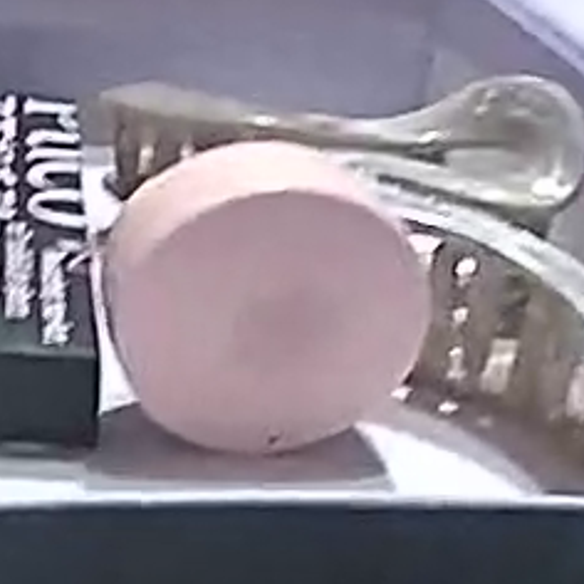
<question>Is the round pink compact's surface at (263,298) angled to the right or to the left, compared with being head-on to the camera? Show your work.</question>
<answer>Normal (right, down, forward): [0.29, 0.40, -0.87]
Result: right</answer>
